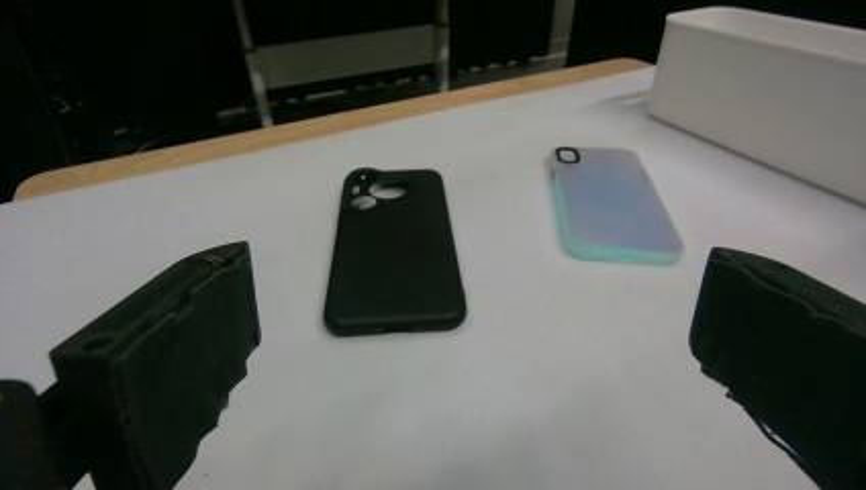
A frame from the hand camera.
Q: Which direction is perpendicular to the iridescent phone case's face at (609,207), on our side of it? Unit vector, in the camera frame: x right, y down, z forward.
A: (0.03, -0.77, -0.63)
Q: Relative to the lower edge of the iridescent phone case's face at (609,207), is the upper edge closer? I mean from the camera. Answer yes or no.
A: No.
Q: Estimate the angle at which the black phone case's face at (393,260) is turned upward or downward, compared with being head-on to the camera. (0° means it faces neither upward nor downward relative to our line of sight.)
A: 49° upward.
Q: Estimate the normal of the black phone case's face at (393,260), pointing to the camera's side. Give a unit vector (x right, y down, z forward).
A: (0.01, -0.78, -0.63)
